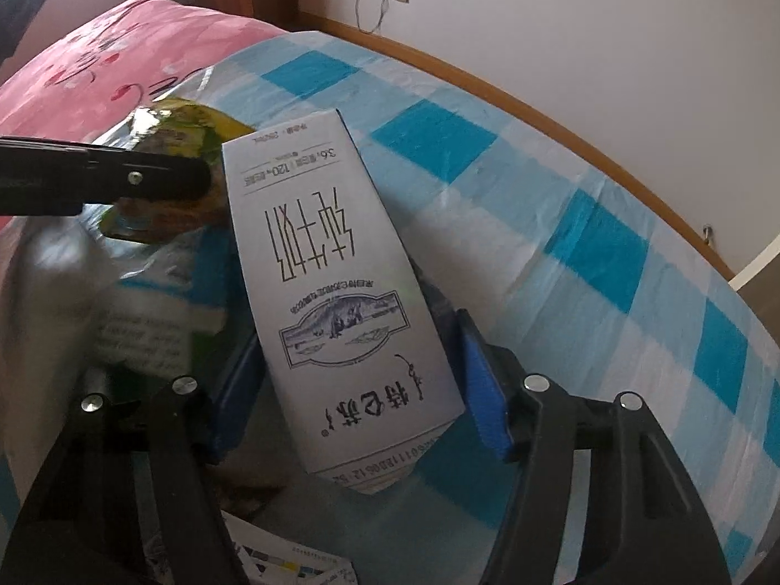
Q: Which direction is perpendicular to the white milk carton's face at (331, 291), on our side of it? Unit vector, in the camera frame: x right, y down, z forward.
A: (0.03, -0.28, -0.96)
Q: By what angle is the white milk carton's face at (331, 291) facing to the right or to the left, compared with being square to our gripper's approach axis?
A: 3 degrees left
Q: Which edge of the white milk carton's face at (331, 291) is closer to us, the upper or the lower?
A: lower
